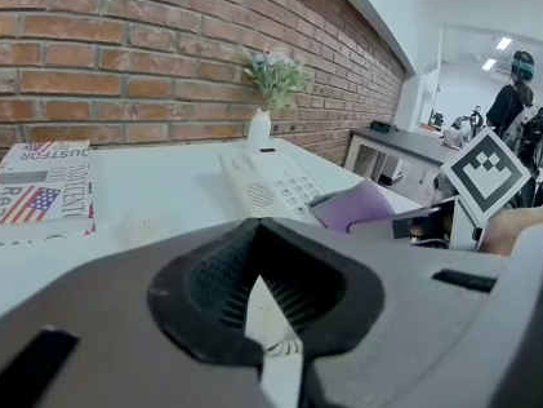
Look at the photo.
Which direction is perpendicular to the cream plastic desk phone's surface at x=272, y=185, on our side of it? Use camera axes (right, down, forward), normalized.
[0.30, -0.64, -0.71]
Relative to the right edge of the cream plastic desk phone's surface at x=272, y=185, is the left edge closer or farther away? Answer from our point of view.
closer
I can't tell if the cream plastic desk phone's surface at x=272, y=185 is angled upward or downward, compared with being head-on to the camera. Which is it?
upward
